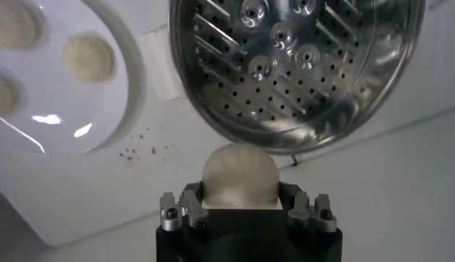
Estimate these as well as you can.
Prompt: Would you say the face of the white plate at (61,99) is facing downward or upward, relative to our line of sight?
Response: Down

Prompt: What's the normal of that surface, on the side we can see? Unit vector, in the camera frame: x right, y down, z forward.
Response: x=0.08, y=0.36, z=-0.93

